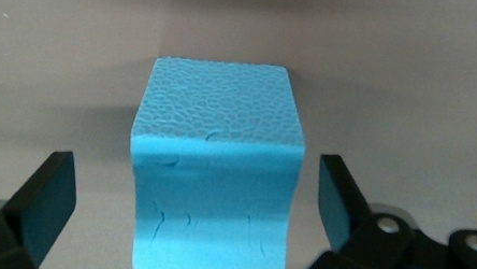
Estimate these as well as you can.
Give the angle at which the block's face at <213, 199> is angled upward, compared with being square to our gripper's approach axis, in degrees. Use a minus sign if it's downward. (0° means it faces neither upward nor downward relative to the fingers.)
-12
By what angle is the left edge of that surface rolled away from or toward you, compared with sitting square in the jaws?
away by 1 deg
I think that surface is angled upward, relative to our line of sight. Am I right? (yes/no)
no
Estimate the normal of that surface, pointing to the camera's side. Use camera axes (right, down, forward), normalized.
x=0.02, y=0.57, z=-0.82
